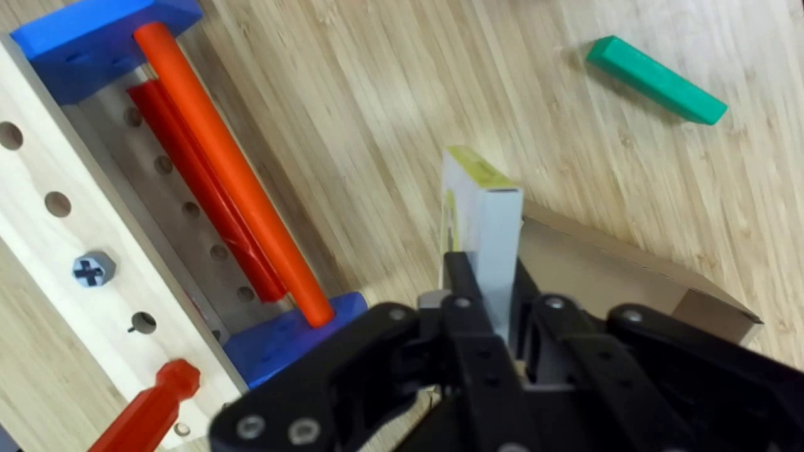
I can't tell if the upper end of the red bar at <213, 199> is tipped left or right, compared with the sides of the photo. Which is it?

left

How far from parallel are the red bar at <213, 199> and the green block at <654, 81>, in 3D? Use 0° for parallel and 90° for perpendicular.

35 degrees

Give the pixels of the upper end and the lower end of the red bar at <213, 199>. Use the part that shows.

<140, 84> and <277, 301>

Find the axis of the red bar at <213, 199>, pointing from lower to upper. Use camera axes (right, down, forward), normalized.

(-0.44, -0.86, -0.25)

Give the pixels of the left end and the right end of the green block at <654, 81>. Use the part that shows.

<594, 44> and <718, 120>

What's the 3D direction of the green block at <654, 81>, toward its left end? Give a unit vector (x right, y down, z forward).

(-0.87, -0.47, -0.10)

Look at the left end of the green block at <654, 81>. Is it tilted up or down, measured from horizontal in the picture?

up

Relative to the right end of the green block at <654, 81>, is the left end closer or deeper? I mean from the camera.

closer

